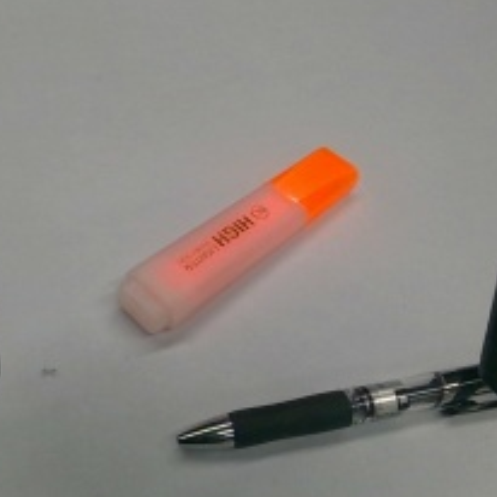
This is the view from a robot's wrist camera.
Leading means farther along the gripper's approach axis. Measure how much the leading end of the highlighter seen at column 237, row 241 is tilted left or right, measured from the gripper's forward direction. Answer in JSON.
{"direction": "right", "degrees": 48}
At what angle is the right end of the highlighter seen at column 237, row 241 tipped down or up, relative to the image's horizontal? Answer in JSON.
{"direction": "up", "degrees": 36}
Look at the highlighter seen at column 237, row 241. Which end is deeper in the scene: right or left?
right
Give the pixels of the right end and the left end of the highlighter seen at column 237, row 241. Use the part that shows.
column 349, row 161 and column 129, row 318
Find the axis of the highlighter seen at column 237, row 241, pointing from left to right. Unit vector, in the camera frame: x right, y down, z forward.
x=0.66, y=-0.48, z=0.58
